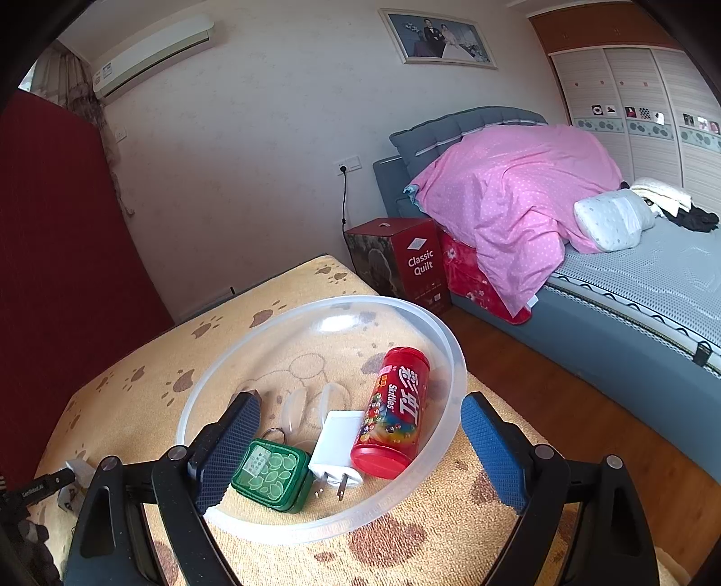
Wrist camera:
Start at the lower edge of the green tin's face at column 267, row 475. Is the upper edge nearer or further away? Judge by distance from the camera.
Further away
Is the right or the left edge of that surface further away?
The left edge
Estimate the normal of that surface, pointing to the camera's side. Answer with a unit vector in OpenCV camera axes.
[-0.31, -0.80, -0.51]
